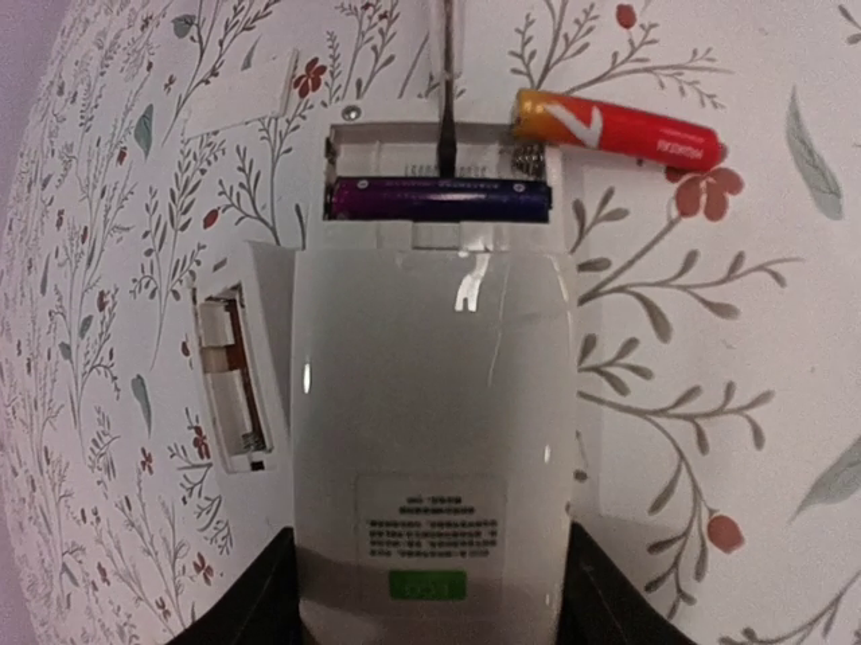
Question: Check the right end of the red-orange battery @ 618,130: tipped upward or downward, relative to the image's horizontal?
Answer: down

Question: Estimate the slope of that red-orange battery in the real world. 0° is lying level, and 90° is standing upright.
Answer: 28 degrees

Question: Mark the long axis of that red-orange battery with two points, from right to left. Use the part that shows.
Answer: 720,155 and 514,112

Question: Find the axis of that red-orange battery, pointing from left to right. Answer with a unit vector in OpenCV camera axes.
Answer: x=1.00, y=0.08, z=0.04

